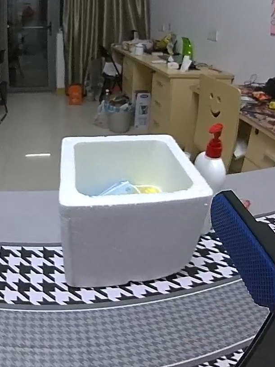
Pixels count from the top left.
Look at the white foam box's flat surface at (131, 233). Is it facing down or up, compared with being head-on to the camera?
Down.
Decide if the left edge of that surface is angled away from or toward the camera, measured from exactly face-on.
Toward the camera.
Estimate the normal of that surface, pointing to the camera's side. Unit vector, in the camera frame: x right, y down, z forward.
x=0.22, y=0.58, z=-0.79
